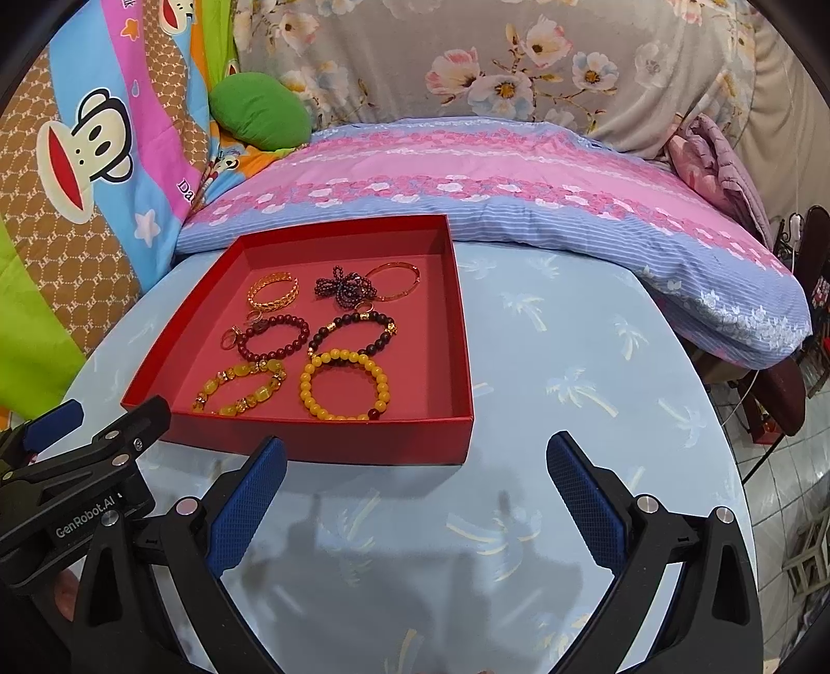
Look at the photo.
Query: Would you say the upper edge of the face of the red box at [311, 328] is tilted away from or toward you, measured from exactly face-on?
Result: away
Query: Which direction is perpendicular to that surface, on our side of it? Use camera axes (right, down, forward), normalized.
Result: x=-0.05, y=-0.72, z=-0.69
